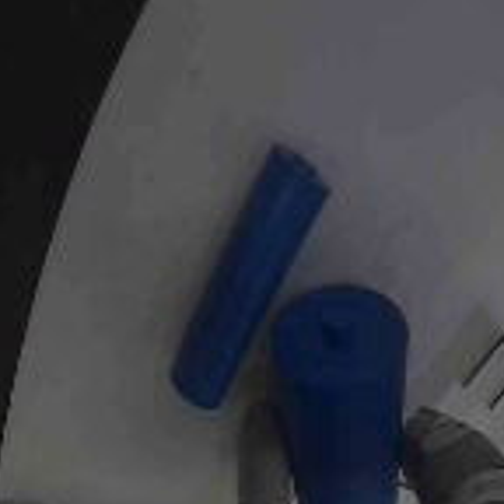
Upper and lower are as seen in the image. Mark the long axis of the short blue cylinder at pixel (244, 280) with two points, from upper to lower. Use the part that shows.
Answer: (306, 161) and (190, 401)
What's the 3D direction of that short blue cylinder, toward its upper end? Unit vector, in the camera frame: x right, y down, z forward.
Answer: x=0.50, y=-0.83, z=-0.24
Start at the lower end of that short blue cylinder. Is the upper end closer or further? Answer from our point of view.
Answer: closer
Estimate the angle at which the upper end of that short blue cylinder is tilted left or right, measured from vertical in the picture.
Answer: 26 deg right
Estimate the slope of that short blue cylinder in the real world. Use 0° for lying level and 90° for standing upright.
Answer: 1 deg
